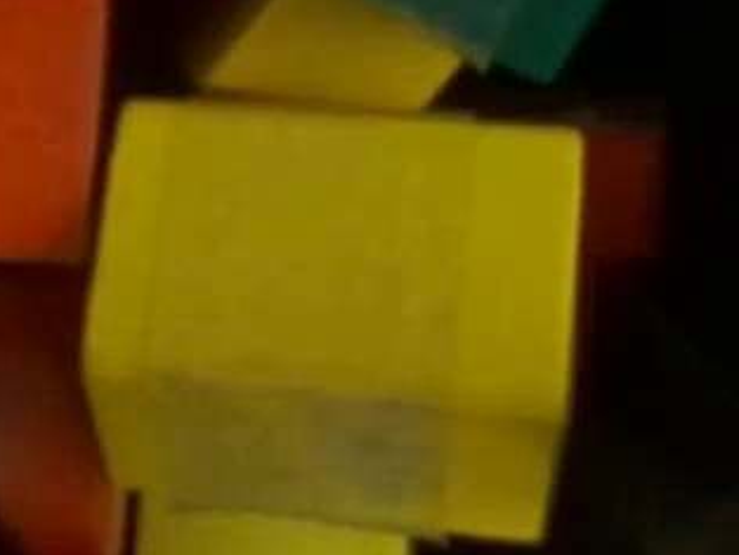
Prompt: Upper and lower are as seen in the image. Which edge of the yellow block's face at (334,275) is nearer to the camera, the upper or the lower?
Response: lower

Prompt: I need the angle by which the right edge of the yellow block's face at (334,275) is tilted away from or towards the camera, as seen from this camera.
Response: away by 5°

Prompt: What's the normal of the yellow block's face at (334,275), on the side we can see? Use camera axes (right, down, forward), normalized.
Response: [0.10, -0.23, -0.97]

